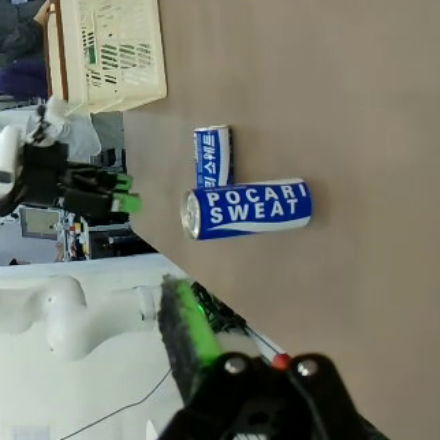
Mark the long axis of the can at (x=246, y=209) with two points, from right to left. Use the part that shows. (x=311, y=201) and (x=182, y=217)
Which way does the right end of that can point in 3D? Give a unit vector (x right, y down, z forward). [0.95, -0.10, 0.30]
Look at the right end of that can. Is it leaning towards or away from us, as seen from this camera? away
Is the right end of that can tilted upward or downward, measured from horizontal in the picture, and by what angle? up by 7 degrees
